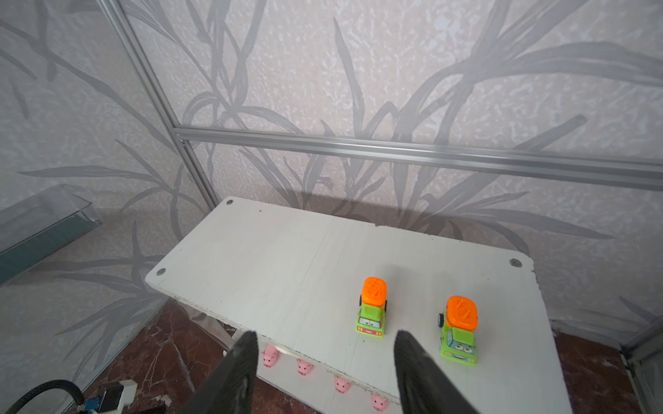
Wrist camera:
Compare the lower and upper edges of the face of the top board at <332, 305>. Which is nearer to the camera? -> The lower edge.
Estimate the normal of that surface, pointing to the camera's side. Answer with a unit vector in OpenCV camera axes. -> x=-0.11, y=-0.77, z=-0.63
